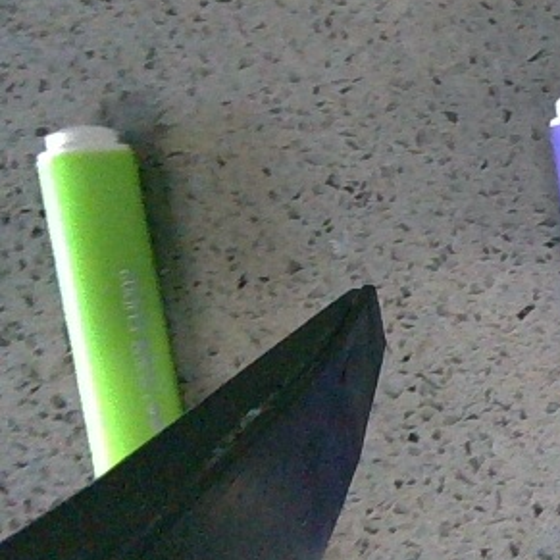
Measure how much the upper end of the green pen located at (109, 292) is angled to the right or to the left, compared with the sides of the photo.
to the left by 11 degrees

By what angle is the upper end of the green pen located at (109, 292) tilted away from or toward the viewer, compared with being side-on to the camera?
away from the viewer by 2 degrees

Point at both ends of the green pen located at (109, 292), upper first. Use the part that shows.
(77, 126) and (142, 461)

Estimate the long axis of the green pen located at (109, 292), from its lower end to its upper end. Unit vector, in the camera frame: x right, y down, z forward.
(-0.21, -0.98, 0.00)

